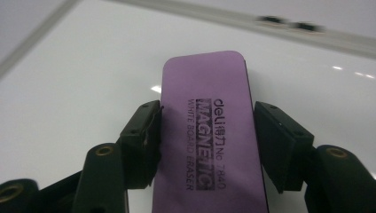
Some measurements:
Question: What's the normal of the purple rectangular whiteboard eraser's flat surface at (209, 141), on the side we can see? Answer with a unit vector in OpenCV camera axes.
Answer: [-0.16, -0.39, -0.91]

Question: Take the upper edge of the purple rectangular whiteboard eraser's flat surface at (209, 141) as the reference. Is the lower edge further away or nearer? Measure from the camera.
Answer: nearer

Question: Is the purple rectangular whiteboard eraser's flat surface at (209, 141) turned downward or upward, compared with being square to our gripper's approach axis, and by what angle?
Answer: up by 41°

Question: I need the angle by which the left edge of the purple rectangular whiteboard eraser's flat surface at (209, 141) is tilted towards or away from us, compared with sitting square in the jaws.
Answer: away by 10°

